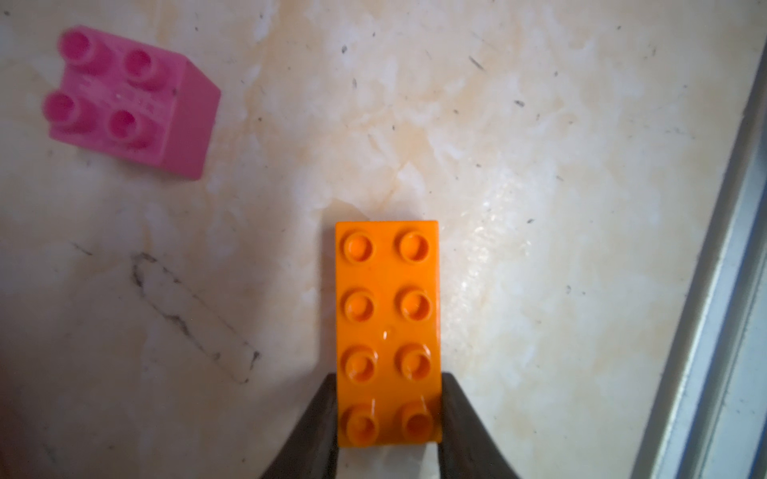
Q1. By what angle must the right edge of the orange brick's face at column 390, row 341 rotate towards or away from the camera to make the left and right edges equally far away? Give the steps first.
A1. Normal (right, down, forward): [0.02, -0.02, -1.00]
Result: turn it towards the camera by 3°

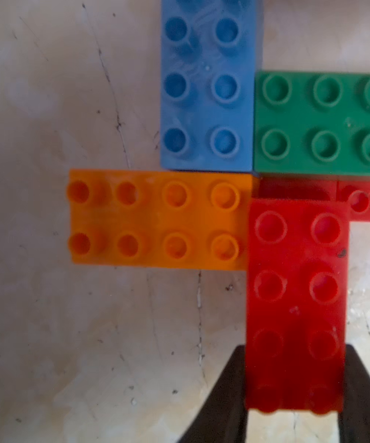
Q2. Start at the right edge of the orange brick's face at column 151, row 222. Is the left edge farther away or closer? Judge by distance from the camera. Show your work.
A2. Normal (right, down, forward): [-0.41, 0.08, -0.91]
Result: farther away

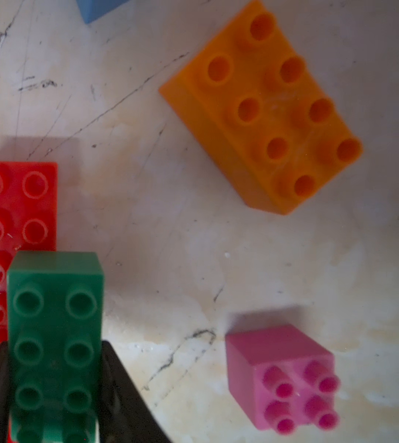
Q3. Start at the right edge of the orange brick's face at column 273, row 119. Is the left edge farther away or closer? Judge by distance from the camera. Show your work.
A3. Normal (right, down, forward): [0.47, 0.18, -0.87]
Result: closer

